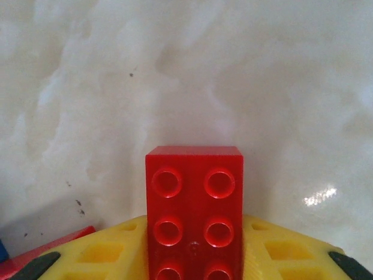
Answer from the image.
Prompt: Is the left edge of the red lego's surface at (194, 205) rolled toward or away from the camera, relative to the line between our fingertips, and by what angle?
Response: 3 deg away

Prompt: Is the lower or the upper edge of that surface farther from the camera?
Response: Lower

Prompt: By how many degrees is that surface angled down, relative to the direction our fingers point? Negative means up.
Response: -21

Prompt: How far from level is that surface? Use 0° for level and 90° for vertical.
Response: 4 deg

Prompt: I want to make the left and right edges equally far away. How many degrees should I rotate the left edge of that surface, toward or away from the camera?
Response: Turn it 2 deg toward the camera

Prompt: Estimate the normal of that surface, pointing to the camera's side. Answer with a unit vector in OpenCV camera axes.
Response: (-0.07, 0.09, -0.99)

